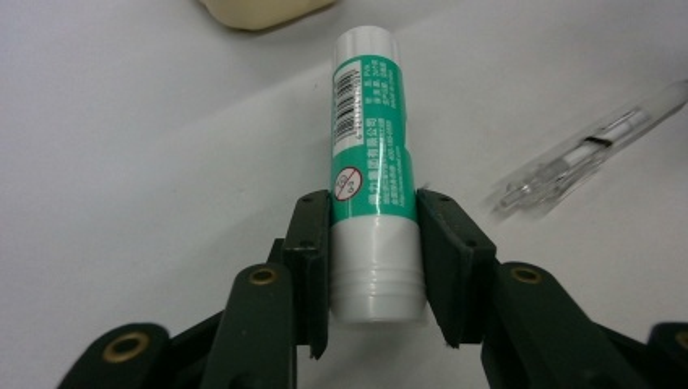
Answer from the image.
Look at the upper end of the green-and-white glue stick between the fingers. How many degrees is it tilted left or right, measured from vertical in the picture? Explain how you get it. Ends: upper [367, 26]; lower [373, 323]
Result: 1° left
